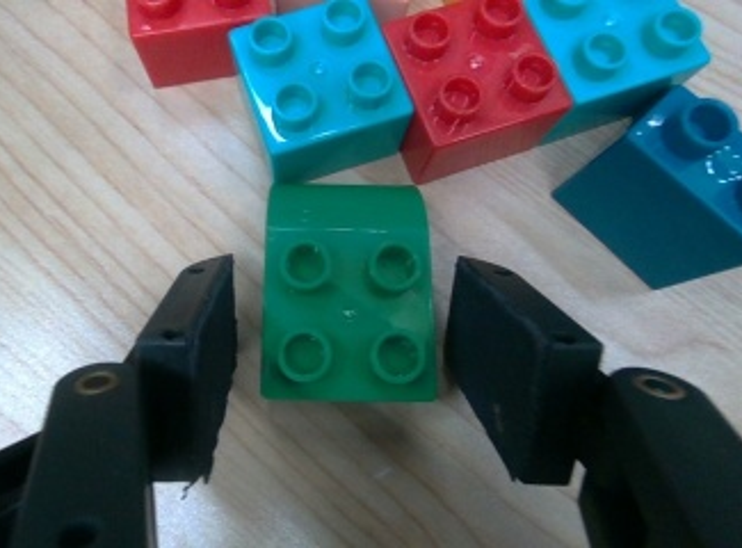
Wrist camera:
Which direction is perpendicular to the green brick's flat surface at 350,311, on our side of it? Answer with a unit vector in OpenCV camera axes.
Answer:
[0.11, -0.18, -0.98]
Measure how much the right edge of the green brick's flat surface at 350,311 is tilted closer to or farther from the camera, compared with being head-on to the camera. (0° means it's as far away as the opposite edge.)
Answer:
Farther by 4°
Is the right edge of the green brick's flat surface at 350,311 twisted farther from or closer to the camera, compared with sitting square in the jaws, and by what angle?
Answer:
Closer by 3°
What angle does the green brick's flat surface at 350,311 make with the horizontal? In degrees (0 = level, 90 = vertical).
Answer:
4°
